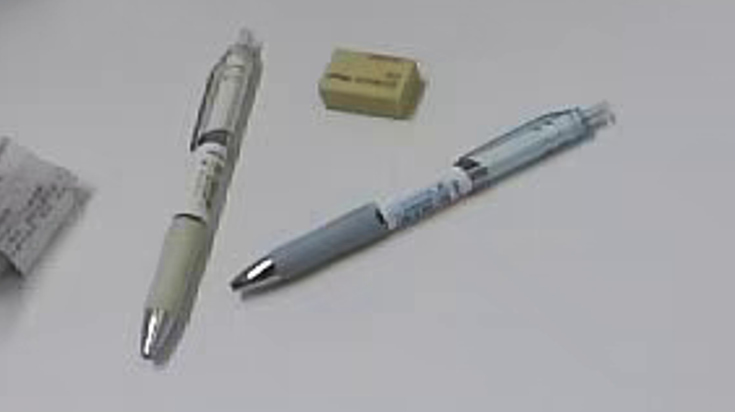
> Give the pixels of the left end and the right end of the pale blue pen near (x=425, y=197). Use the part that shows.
(x=235, y=292) and (x=608, y=105)
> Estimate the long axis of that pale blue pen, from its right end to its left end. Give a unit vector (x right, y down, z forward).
[-0.88, 0.45, -0.14]
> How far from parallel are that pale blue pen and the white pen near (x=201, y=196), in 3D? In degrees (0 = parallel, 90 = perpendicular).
55 degrees
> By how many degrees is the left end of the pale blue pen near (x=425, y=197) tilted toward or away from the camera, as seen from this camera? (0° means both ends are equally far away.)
Toward by 11 degrees
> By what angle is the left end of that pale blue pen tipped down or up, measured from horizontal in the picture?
Down by 27 degrees
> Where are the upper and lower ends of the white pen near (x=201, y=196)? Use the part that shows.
(x=249, y=31) and (x=152, y=361)
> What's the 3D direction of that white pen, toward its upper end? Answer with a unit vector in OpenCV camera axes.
[0.16, -0.78, 0.61]
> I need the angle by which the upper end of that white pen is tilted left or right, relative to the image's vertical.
Right by 16 degrees
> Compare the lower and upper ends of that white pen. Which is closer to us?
Lower
